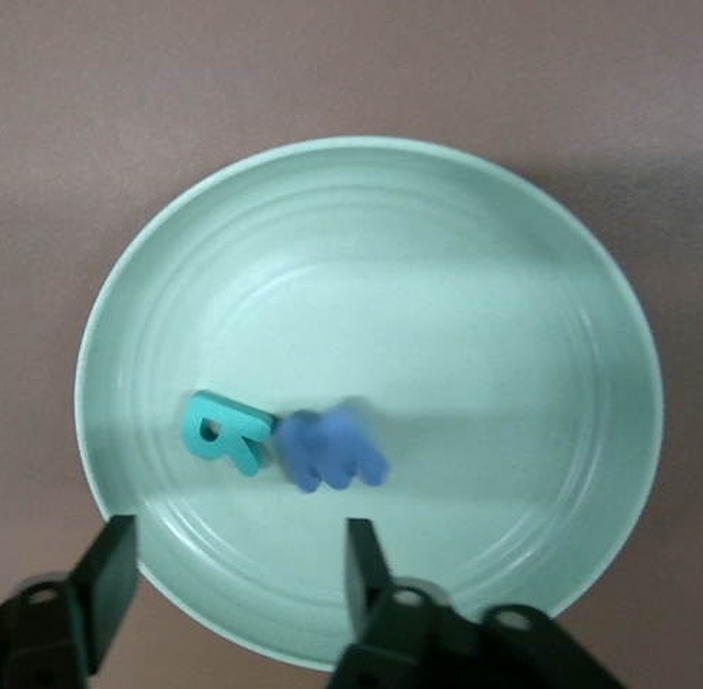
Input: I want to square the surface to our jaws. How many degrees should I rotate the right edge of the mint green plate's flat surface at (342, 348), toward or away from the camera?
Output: Turn it 7 degrees away from the camera.
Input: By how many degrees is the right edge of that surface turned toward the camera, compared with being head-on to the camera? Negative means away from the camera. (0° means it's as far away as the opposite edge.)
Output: 1
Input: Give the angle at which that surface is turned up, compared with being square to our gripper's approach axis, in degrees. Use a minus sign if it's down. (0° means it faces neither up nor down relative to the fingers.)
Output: -11
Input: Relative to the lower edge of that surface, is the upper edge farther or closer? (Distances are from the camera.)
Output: Closer.
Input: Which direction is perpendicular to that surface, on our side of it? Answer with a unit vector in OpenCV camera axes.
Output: x=0.00, y=0.27, z=-0.96
